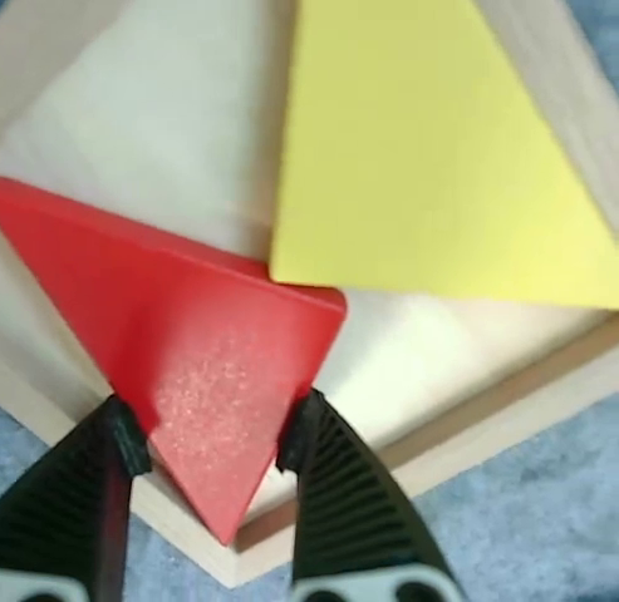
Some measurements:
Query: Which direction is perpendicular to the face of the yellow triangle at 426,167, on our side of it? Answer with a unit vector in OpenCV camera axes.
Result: [0.08, 0.47, -0.88]
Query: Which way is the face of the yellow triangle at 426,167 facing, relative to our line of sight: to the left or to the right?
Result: to the right
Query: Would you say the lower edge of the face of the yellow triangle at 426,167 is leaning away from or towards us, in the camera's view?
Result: away from us
